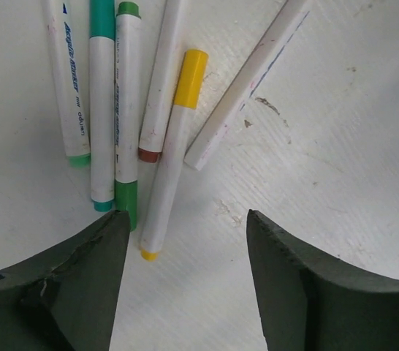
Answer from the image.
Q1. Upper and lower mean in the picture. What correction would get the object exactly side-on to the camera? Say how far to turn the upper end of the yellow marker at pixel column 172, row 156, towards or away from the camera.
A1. turn it 13° away from the camera

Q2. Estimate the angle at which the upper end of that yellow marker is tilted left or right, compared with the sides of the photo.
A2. 14° right

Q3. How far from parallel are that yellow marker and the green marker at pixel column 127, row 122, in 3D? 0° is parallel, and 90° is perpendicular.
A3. 11°

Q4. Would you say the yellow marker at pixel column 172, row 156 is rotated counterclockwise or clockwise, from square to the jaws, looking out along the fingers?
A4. clockwise

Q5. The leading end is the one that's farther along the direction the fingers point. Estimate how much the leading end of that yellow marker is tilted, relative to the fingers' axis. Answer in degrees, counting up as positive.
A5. 55

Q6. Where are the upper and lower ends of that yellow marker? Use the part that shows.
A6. column 198, row 50 and column 147, row 260

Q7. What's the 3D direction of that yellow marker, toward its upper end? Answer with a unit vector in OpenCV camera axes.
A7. [0.25, -0.94, -0.24]

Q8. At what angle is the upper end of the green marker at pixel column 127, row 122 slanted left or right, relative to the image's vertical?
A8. 1° right

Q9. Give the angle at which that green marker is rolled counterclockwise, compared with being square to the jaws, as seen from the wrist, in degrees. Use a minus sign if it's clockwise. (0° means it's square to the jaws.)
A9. -4

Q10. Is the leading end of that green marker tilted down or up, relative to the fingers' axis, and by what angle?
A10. 54° up

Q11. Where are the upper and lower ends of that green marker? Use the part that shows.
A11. column 129, row 2 and column 125, row 230

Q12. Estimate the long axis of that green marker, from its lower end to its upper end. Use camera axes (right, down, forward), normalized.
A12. [0.07, -0.97, -0.24]

